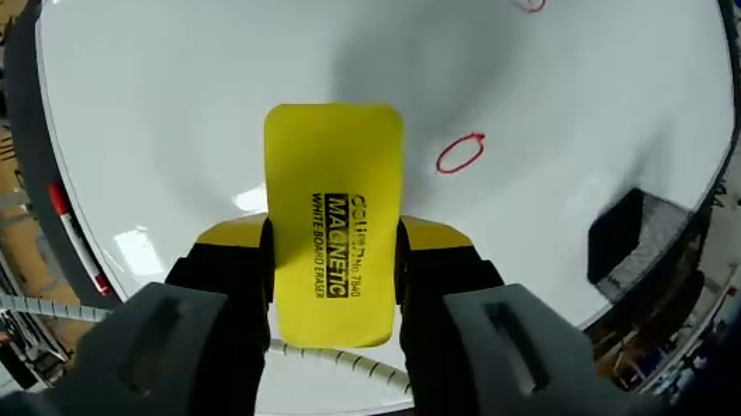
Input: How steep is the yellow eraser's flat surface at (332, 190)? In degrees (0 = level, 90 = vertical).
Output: 13 degrees
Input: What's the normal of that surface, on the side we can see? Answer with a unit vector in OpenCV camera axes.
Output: x=0.11, y=0.19, z=-0.97
